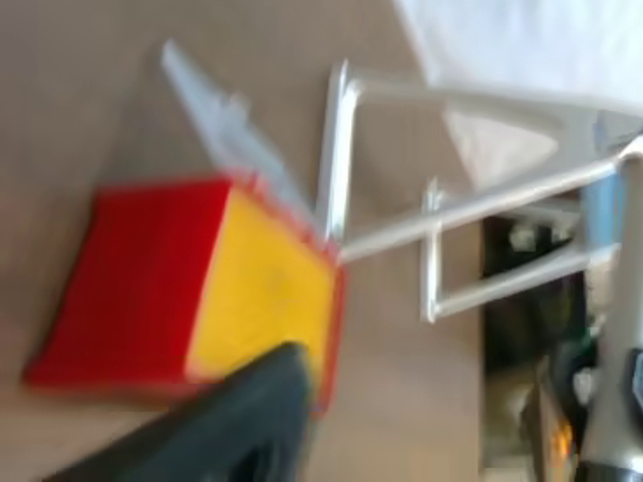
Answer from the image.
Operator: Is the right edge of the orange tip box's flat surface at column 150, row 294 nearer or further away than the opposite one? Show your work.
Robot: Normal (right, down, forward): x=-0.42, y=-0.35, z=-0.83
Result: Nearer
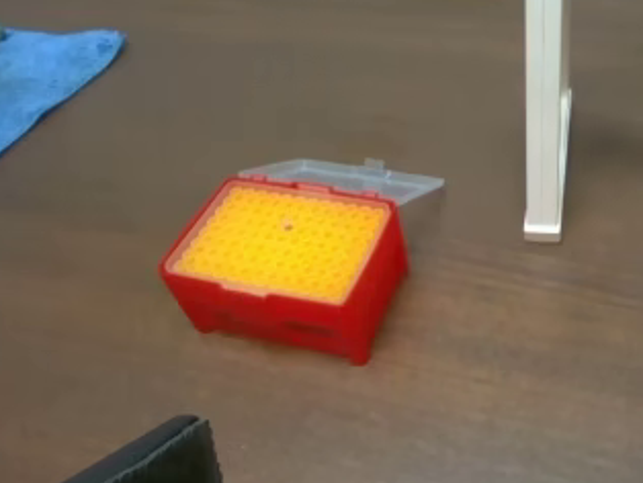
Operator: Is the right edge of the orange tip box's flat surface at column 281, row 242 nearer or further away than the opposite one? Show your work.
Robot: Normal (right, down, forward): x=-0.22, y=-0.67, z=-0.71
Result: Nearer
